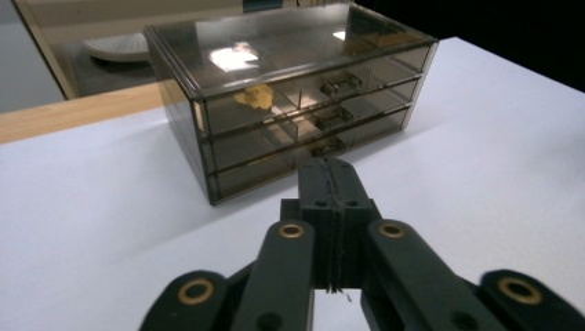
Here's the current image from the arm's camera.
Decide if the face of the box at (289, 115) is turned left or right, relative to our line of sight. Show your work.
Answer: Normal (right, down, forward): (0.53, 0.60, -0.59)
Result: right
